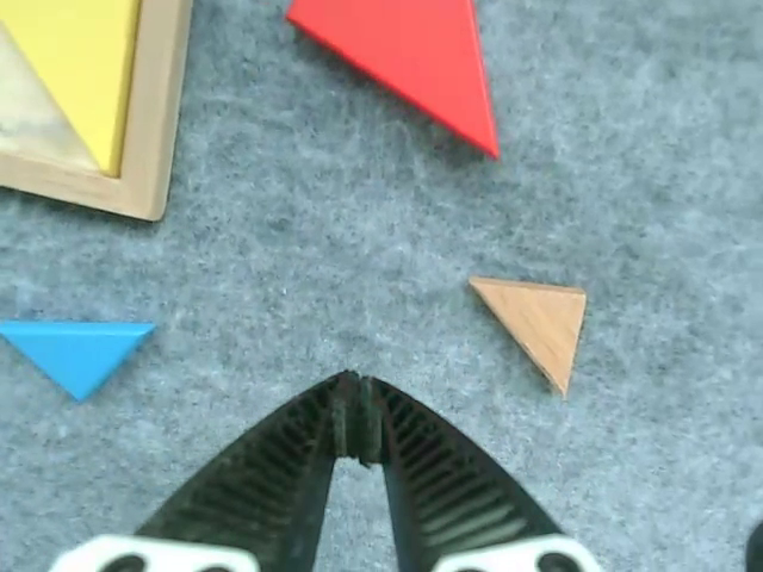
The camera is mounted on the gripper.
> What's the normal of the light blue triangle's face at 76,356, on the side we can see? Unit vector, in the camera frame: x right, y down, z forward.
x=-0.02, y=0.21, z=-0.98
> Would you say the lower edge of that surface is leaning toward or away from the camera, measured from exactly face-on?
away from the camera
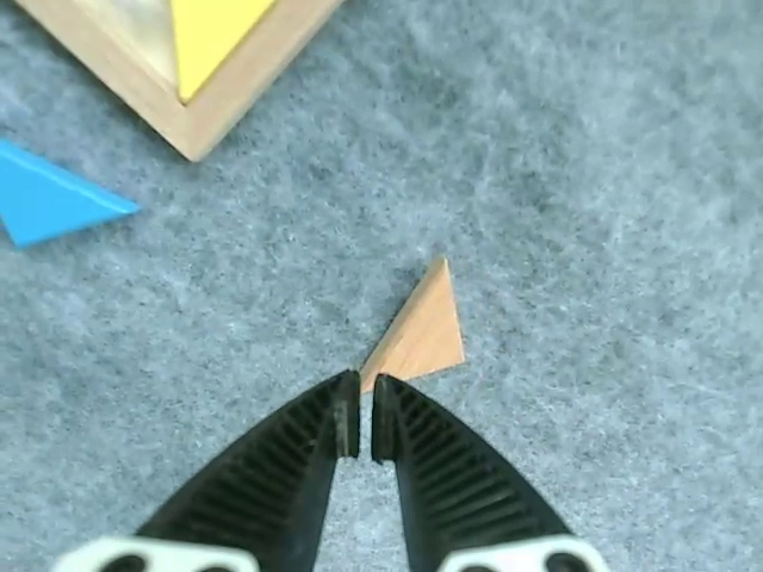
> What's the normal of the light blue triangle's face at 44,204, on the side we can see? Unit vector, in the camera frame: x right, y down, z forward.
x=0.03, y=0.32, z=-0.95
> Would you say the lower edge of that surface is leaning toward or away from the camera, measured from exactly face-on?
away from the camera
